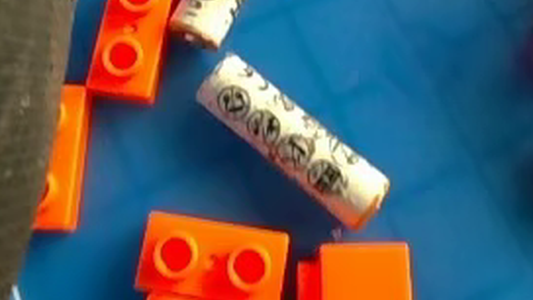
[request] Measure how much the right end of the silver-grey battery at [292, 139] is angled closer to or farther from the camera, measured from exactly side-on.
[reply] Closer by 2°.
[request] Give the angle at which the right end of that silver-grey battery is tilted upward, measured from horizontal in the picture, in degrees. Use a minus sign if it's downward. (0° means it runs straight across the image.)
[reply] -40
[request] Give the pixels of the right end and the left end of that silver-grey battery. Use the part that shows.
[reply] [376, 210] and [211, 72]
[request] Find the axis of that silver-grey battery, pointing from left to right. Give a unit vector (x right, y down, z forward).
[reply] [0.77, 0.63, -0.05]
